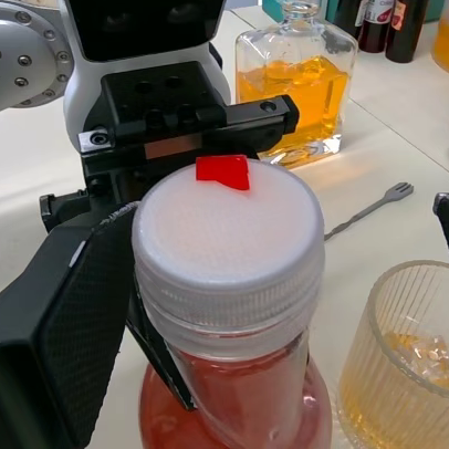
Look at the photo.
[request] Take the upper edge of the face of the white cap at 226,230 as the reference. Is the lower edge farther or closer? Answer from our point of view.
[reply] closer
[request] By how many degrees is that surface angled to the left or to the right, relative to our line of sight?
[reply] 2° left
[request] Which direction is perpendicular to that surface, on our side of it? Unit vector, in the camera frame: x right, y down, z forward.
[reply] [-0.02, -0.72, -0.69]
